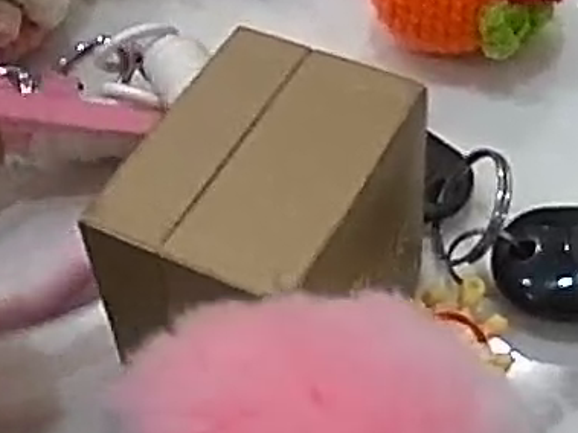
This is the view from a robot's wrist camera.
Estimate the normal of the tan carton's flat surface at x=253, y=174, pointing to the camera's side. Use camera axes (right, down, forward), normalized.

[-0.07, -0.63, -0.77]

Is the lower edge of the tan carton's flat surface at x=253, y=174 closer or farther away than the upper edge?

Closer.

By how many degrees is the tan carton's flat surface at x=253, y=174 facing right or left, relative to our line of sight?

7° left.

